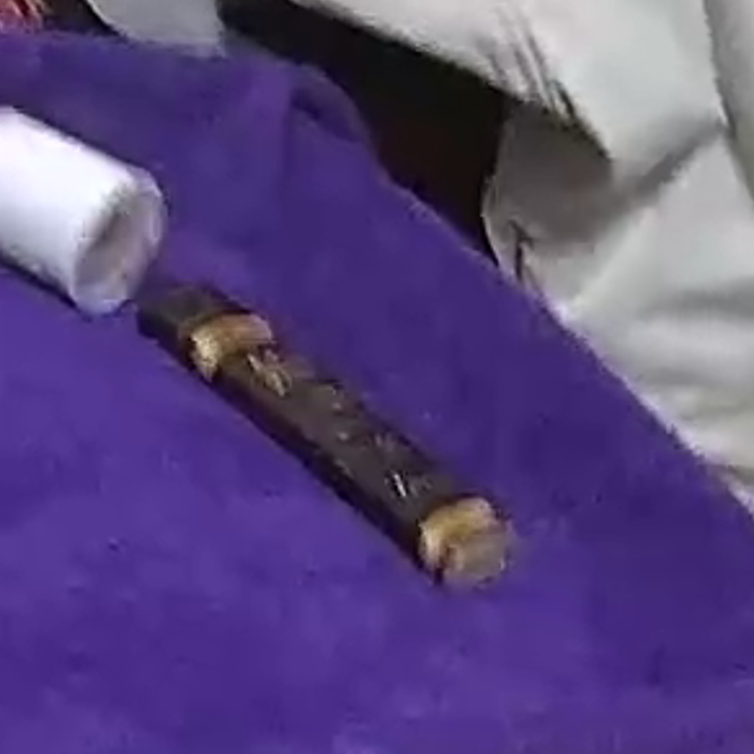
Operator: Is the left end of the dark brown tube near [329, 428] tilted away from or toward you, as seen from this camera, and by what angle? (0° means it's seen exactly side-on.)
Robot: 22 degrees away.
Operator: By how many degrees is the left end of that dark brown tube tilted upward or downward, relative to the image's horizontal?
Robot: 40 degrees up.
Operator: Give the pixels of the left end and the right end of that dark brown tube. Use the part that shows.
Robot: [149, 286] and [500, 579]
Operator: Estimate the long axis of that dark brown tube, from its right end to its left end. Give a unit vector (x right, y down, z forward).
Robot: (-0.73, -0.57, 0.37)
